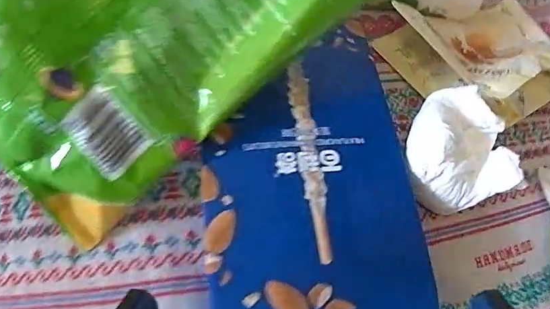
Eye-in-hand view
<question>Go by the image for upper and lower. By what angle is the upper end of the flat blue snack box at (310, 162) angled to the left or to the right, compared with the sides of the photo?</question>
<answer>10 deg left</answer>
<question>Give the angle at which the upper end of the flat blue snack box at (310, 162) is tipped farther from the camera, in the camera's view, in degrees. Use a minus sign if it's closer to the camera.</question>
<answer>29</answer>
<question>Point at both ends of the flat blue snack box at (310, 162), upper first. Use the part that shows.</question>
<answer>(293, 61) and (327, 264)</answer>
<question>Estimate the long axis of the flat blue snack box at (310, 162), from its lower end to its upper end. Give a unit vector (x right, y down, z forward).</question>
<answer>(-0.11, -0.87, 0.49)</answer>
